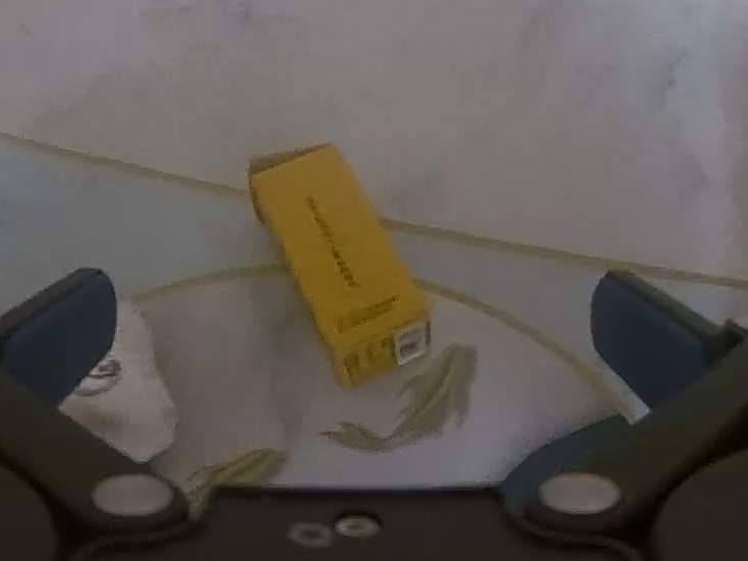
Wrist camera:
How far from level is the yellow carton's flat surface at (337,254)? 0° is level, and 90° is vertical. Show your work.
Normal (right, down, forward): (-0.08, -0.43, -0.90)
Up: (-0.06, -0.45, -0.89)
Result: 2°.
